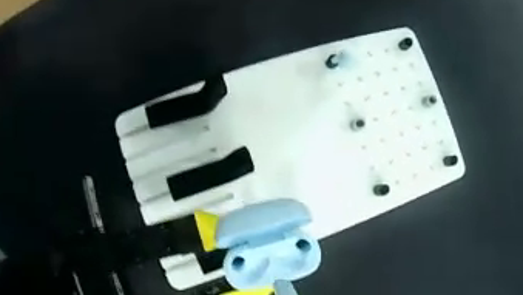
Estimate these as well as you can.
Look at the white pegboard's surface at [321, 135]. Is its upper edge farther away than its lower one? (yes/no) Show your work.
Normal (right, down, forward): (0.04, -0.13, -0.99)
Result: Yes
